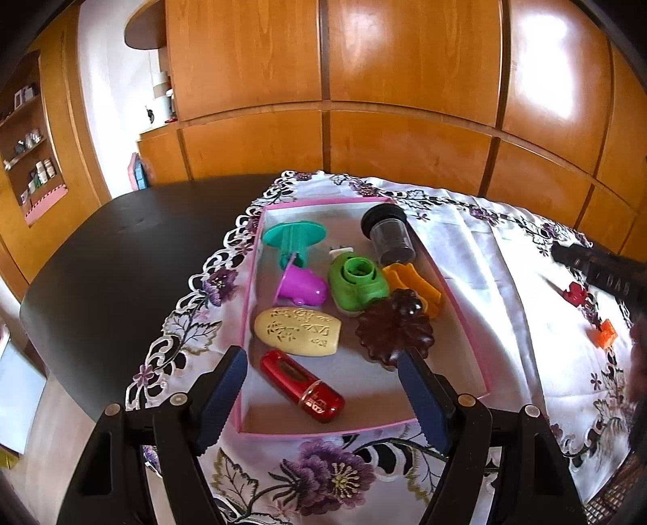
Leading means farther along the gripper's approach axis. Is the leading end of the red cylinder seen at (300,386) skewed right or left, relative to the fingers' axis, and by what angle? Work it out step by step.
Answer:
Ends: left (265,353); right (336,417)
Axis, right to left (right, down, forward): (-0.73, -0.44, 0.53)
Fingers: (-0.02, -0.19, 0.98)
Result: Left by 50°
